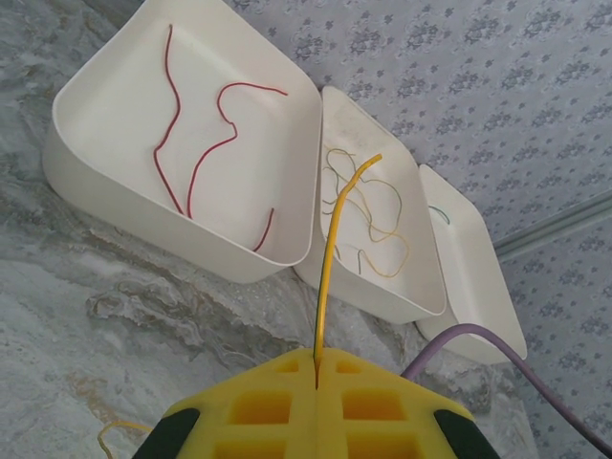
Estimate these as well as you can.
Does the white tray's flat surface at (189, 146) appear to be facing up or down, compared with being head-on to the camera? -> up
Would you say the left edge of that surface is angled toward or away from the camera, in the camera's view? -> toward the camera
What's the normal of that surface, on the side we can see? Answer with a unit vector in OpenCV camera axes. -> x=0.65, y=-0.45, z=-0.62
